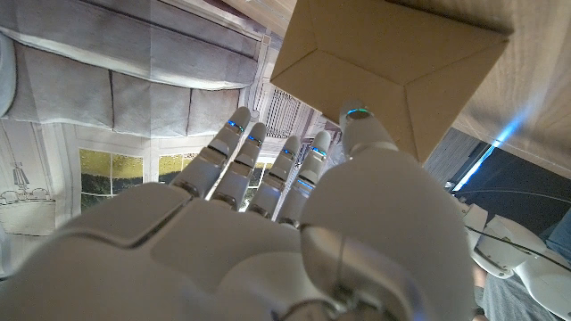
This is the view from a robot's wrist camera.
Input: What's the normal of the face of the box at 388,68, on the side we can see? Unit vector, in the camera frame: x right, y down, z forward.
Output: x=-0.47, y=0.13, z=-0.87
